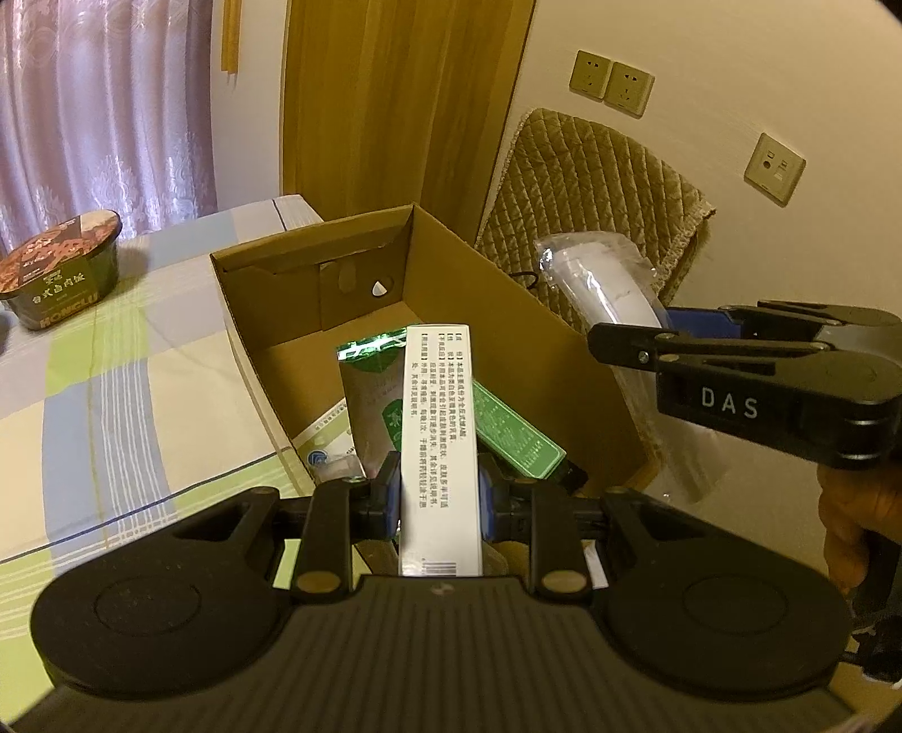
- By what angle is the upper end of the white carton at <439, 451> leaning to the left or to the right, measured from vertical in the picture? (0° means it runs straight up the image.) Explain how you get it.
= Ends: upper <438, 325>; lower <440, 576>
Result: 0 deg.
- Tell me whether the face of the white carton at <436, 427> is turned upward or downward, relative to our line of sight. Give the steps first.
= Normal (right, down, forward): [0.01, -0.56, -0.83]
Result: Up.
